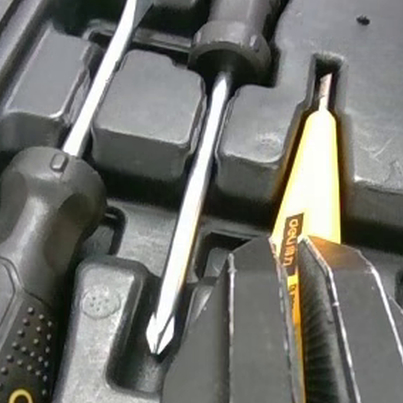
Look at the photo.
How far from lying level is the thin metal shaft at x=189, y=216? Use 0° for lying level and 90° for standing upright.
3 degrees.
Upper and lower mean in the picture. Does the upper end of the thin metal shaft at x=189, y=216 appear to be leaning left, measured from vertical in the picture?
No.
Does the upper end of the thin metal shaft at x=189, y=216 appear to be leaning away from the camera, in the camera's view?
Yes.
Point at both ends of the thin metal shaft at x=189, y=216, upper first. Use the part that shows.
x=225, y=72 and x=155, y=353
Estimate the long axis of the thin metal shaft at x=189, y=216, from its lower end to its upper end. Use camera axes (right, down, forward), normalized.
[0.20, -0.82, 0.54]
